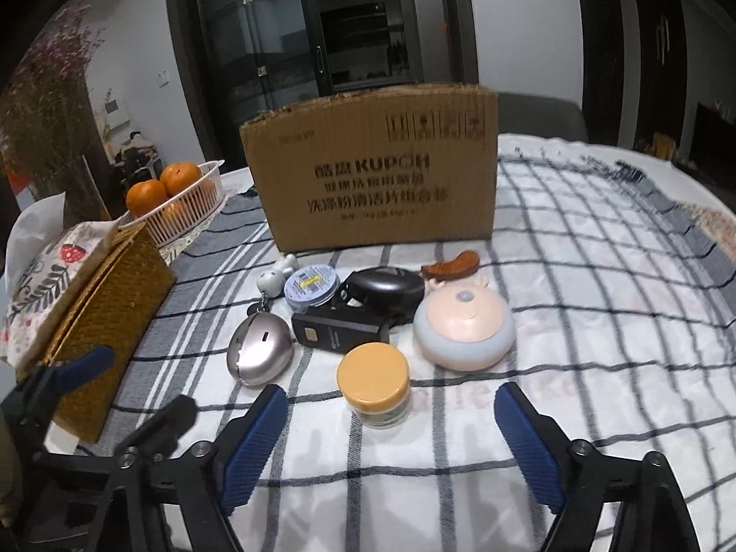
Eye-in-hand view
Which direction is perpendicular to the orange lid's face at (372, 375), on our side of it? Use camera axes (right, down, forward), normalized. [-0.17, -0.71, -0.68]
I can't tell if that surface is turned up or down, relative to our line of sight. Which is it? up
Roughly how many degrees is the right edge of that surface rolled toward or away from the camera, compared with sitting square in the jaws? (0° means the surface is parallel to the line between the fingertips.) toward by 7°
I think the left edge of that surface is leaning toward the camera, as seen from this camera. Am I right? no
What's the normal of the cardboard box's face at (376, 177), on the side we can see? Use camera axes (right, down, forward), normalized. [-0.13, 0.66, -0.74]
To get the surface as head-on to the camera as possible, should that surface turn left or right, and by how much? turn it right by 7°
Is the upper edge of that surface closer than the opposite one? yes
